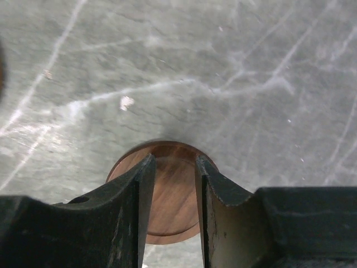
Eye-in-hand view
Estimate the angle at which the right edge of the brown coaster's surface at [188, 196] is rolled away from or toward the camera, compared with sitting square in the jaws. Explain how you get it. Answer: Normal (right, down, forward): [0.06, 0.32, -0.95]
Line between the fingertips: [1.00, 0.01, -0.02]
Result: Away from the camera by 5 degrees.
